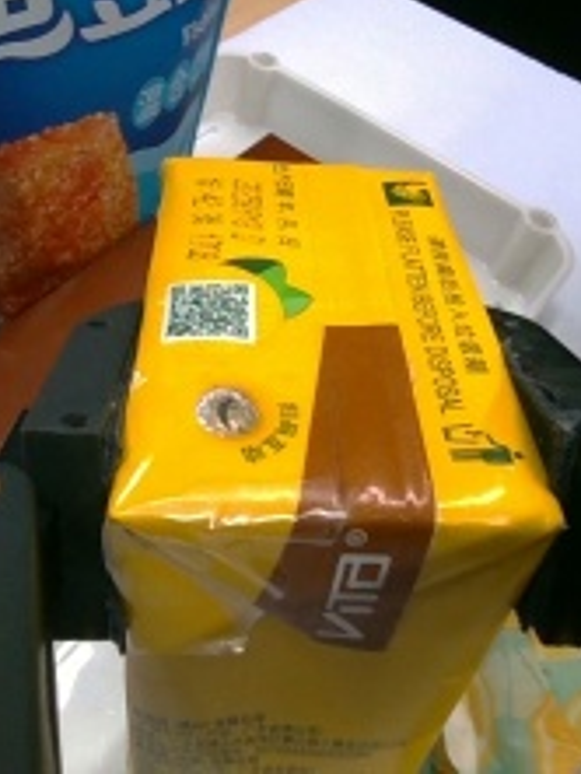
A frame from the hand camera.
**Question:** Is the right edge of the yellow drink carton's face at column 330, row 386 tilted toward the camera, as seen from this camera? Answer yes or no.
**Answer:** no

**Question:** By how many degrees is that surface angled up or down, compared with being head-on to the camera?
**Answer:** up by 43°

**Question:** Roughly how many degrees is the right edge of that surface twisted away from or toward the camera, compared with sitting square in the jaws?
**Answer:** away by 4°

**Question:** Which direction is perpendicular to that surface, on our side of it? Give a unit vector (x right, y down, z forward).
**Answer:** (0.13, -0.67, -0.73)

